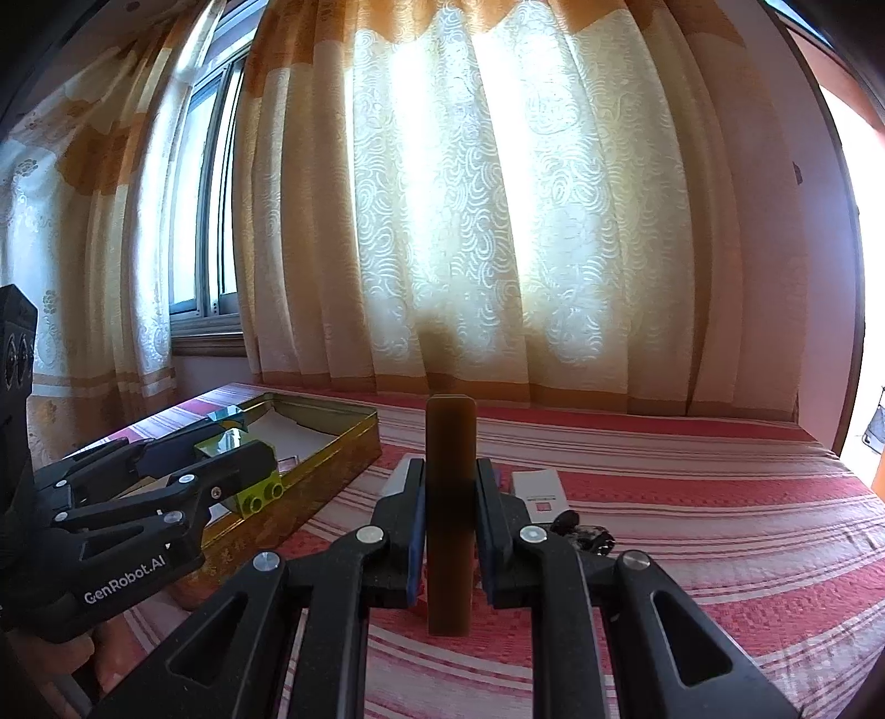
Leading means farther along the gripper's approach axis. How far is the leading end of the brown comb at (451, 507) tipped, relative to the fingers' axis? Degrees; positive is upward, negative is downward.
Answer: 71
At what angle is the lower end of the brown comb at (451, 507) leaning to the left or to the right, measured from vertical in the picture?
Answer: 0°
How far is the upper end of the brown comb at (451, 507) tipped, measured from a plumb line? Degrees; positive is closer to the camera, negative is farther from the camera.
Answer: -20
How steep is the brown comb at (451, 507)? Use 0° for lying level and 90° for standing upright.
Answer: 70°
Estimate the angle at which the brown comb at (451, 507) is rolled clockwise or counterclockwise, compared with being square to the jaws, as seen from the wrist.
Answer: 1° CCW
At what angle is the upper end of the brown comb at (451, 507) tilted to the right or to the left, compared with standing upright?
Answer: 1° right
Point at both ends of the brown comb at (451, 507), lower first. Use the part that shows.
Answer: (451, 636) and (450, 375)
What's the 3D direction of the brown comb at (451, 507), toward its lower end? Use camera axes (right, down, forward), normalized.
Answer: (0.00, 0.99, -0.13)
